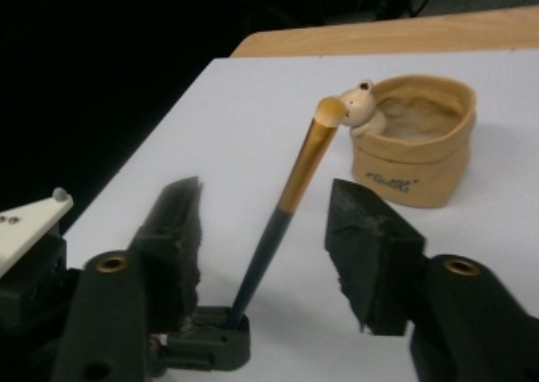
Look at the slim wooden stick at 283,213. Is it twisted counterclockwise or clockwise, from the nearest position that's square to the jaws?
Clockwise.
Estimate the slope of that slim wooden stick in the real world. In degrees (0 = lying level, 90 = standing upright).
47°.
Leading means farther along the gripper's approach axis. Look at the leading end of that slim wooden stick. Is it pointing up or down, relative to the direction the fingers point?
Down.
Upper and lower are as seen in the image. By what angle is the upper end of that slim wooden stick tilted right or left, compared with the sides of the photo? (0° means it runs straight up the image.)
25° right.
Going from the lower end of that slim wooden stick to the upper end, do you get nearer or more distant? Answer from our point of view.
Nearer.
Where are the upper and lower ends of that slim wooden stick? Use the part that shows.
337,97 and 229,329
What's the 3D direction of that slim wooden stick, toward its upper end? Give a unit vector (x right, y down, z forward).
x=0.33, y=-0.79, z=-0.52
